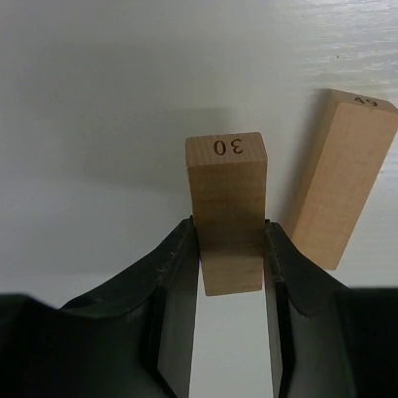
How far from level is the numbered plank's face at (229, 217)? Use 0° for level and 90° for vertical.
11 deg

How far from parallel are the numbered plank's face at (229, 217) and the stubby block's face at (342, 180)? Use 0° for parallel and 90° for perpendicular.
12 deg

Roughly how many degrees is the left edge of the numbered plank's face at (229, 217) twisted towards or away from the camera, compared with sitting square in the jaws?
towards by 3 deg

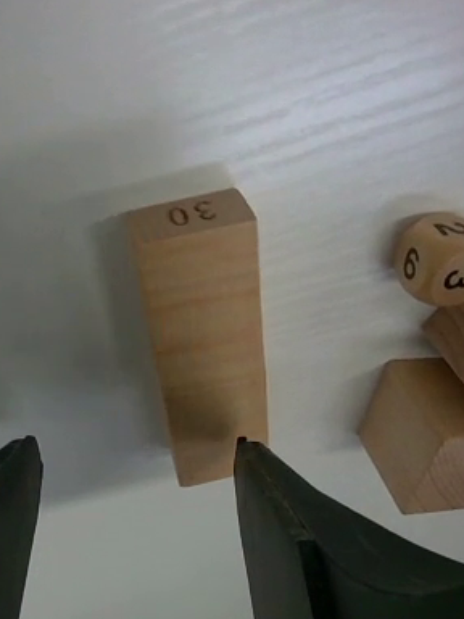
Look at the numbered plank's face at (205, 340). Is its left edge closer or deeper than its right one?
closer

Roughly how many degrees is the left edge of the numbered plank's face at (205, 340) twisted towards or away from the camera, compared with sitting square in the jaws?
towards by 9 deg

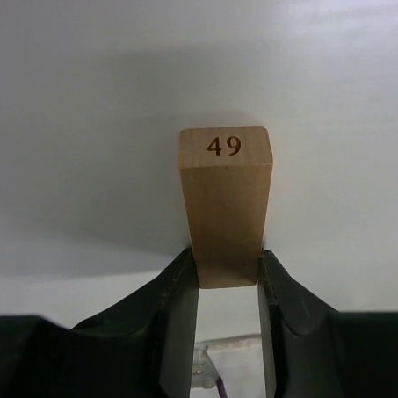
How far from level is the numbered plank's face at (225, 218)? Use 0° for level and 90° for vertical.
3 deg

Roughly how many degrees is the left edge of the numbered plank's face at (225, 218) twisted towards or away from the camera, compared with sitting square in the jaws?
towards by 4 deg

